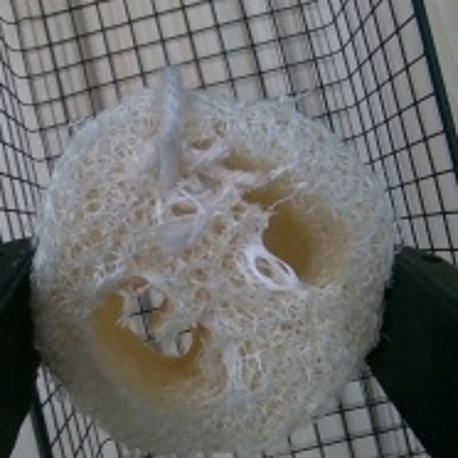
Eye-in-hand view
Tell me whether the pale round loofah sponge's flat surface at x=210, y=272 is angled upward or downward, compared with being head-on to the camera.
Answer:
downward
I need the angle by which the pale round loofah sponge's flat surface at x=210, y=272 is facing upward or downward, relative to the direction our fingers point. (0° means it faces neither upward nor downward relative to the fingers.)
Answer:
upward by 11 degrees
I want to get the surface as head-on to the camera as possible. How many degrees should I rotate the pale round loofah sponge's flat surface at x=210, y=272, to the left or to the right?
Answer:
turn it to the left by 7 degrees
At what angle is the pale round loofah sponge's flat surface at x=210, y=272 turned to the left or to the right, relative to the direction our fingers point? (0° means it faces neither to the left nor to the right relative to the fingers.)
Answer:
to the right by 1 degree
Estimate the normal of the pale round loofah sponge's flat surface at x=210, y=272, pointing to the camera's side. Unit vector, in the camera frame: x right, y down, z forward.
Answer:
(0.16, 0.12, -0.98)
